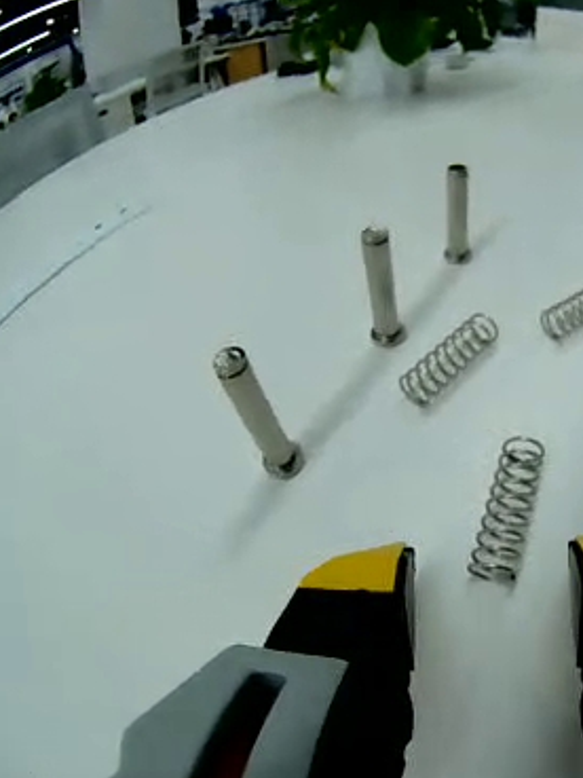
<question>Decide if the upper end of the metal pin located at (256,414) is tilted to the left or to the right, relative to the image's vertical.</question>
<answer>to the left</answer>
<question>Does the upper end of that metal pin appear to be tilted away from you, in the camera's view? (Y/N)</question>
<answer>N</answer>
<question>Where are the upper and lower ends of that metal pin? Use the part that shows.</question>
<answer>(223,349) and (292,477)</answer>
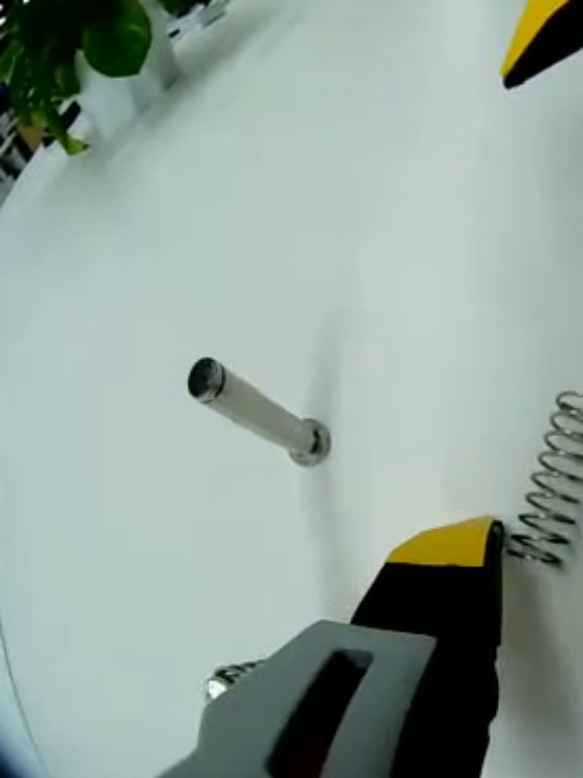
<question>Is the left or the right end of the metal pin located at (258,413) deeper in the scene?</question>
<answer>the right end</answer>
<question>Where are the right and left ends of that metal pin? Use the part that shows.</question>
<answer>(327,452) and (191,369)</answer>
